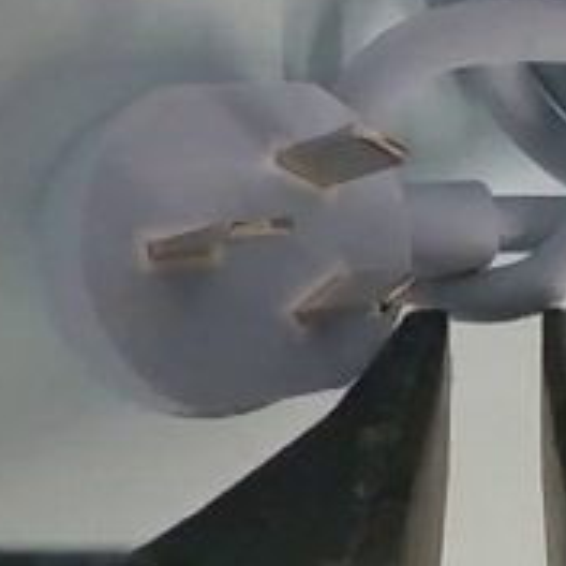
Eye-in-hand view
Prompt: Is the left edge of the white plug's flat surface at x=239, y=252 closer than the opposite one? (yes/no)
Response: Yes.

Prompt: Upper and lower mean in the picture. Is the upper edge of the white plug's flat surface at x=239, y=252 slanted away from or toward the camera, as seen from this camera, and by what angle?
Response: Toward the camera by 3°.

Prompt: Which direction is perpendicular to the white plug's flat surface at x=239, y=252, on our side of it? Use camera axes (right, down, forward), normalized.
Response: [0.22, 0.07, -0.97]

